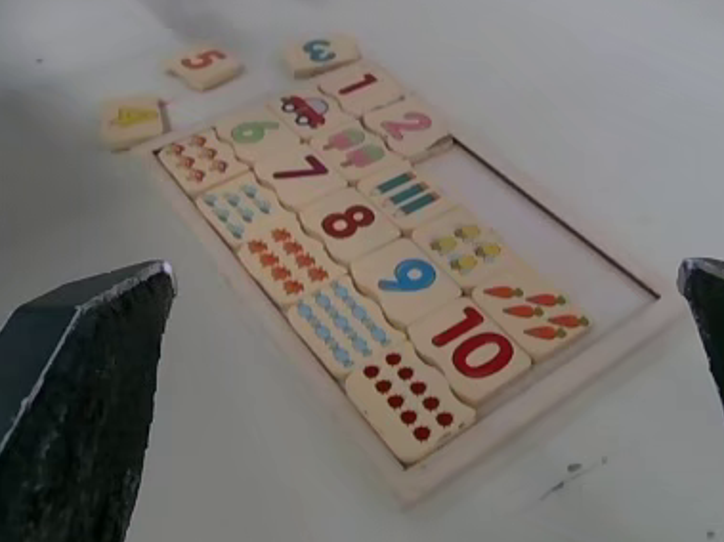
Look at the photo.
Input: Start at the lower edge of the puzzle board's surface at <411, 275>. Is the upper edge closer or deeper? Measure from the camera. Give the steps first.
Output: Normal (right, down, forward): [0.00, -0.69, -0.72]
Result: Deeper.
